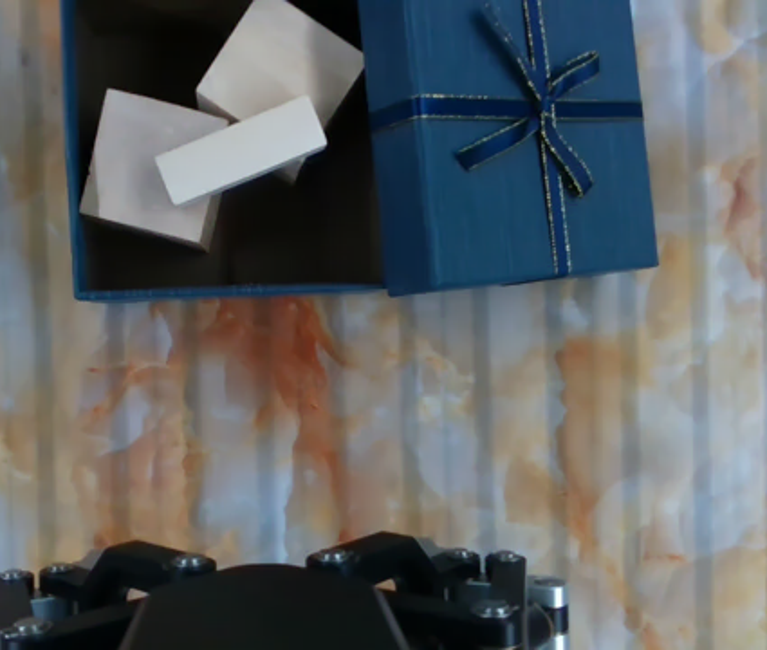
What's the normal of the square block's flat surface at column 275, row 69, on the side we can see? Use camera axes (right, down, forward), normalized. x=0.16, y=0.00, z=-0.99
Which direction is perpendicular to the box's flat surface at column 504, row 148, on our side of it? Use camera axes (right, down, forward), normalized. x=0.58, y=-0.04, z=-0.81
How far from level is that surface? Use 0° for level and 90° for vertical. 27 degrees
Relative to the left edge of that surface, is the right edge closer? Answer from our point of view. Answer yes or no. no
